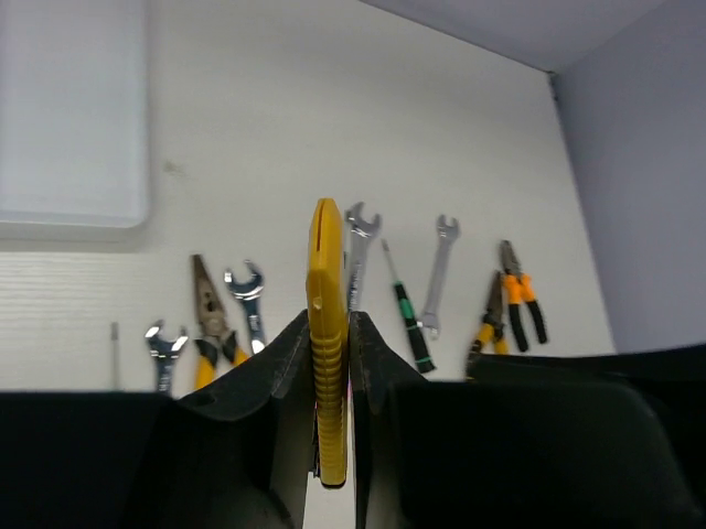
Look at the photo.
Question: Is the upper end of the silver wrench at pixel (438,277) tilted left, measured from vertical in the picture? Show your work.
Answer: Ends: upper (451,216); lower (424,337)
Result: Nope

